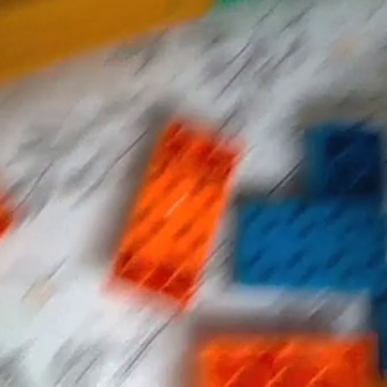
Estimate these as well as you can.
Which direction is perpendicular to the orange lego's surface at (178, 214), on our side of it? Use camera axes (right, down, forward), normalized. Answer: (0.20, -0.10, -0.97)
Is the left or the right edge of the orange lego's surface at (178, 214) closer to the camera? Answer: the left edge
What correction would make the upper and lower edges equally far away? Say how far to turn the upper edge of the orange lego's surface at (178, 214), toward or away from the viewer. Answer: turn it toward the viewer by 4 degrees
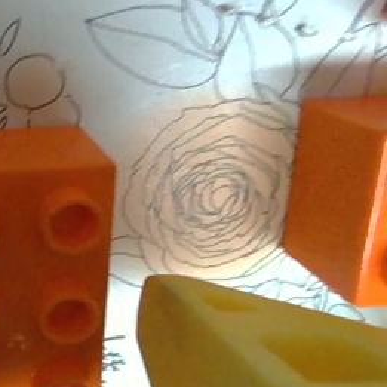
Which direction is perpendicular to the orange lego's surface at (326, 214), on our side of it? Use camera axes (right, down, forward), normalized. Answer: (-0.88, 0.10, -0.47)
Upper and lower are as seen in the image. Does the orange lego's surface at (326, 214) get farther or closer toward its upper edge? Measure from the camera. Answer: closer
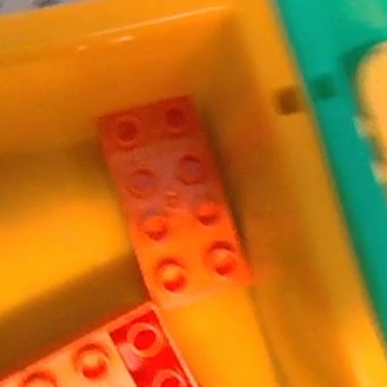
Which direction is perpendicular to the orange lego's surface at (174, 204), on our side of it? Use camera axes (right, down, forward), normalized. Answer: (0.09, -0.12, -0.99)
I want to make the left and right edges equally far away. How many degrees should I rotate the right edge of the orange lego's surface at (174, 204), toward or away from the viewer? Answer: turn it toward the viewer by 3 degrees
